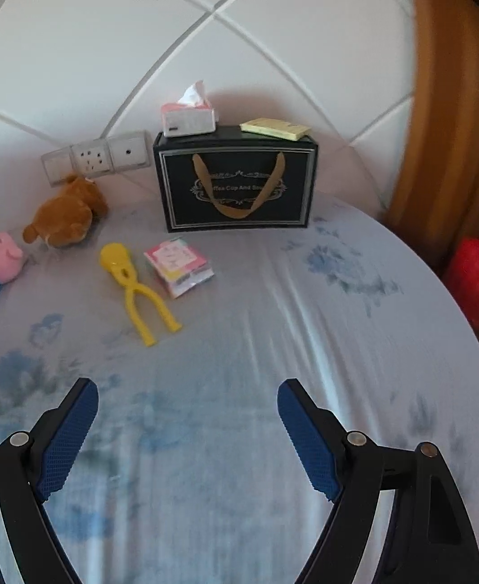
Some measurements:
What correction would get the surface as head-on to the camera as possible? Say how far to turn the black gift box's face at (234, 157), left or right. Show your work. Normal (right, down, forward): x=0.06, y=0.74, z=-0.67
Result: turn it left by 5°
